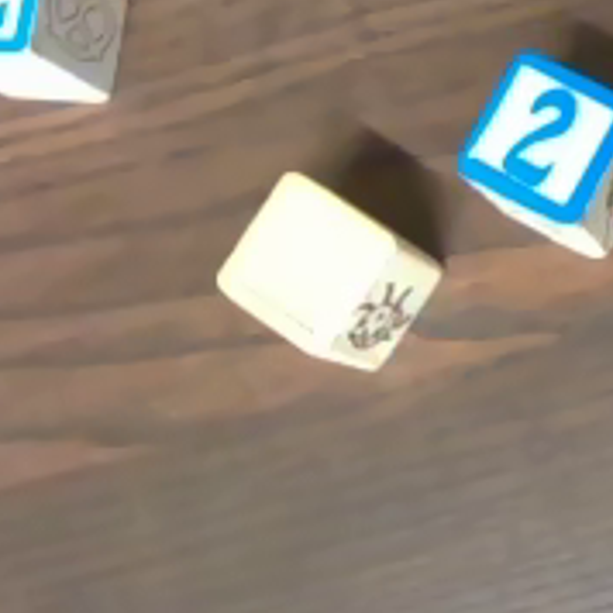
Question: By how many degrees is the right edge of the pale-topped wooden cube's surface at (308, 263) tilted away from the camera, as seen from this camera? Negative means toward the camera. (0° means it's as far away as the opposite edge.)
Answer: -27

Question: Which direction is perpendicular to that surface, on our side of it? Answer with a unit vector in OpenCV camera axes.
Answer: (-0.44, -0.15, -0.89)

